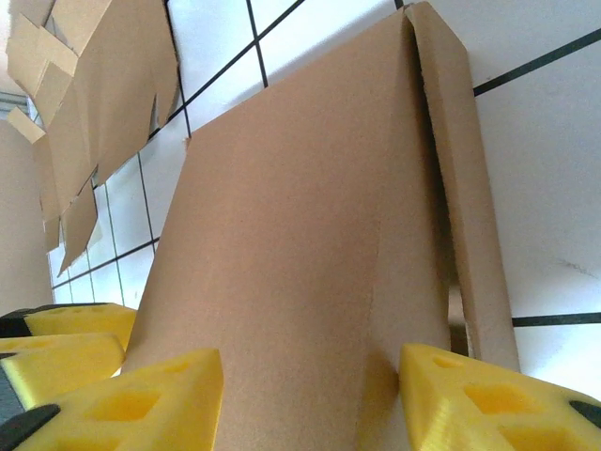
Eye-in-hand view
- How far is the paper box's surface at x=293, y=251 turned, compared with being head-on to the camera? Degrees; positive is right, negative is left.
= -47
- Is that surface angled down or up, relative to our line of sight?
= up
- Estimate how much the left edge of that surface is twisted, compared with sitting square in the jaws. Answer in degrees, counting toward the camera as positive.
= -42
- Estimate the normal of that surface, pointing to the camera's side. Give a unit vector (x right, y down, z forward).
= x=-0.68, y=-0.33, z=-0.65
